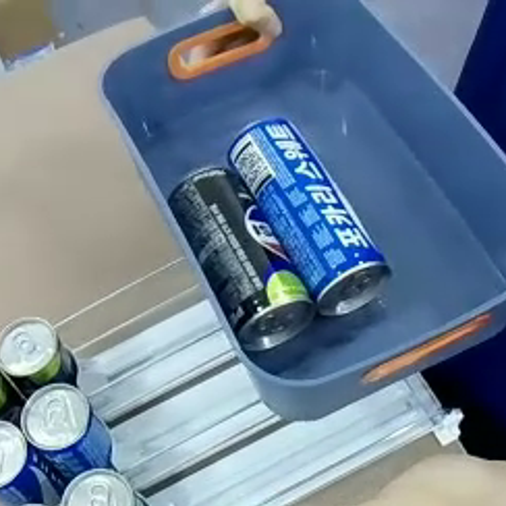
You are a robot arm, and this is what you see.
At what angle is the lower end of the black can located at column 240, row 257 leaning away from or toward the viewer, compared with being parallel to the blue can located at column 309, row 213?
1 degree away
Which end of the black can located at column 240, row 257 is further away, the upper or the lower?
upper
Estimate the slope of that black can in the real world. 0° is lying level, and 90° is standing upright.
1 degree
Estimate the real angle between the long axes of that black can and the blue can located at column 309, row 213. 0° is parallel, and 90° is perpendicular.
2 degrees
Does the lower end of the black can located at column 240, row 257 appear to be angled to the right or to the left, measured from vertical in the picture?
right
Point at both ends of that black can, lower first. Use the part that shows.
column 286, row 341 and column 193, row 173
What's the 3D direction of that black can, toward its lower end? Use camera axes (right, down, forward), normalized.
(0.42, 0.75, -0.51)
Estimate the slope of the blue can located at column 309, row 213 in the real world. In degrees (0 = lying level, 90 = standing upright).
0 degrees
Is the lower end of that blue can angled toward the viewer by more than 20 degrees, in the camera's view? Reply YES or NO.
YES
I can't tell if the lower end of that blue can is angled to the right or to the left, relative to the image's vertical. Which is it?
right
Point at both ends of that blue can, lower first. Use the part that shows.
column 363, row 304 and column 252, row 123
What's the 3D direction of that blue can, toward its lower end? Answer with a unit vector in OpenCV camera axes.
(0.40, 0.75, -0.53)
